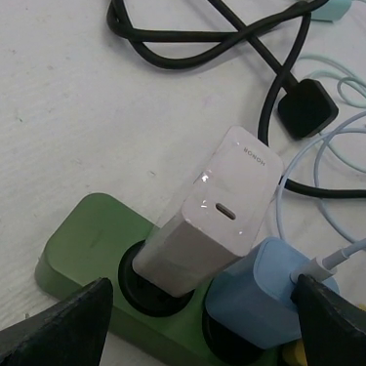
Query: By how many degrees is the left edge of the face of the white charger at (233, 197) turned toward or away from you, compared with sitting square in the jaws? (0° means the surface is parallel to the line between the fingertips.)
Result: 25° toward me
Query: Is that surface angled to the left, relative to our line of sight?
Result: No
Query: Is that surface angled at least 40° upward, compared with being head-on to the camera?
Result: No
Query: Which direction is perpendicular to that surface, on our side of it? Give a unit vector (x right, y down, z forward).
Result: x=0.35, y=-0.43, z=-0.83
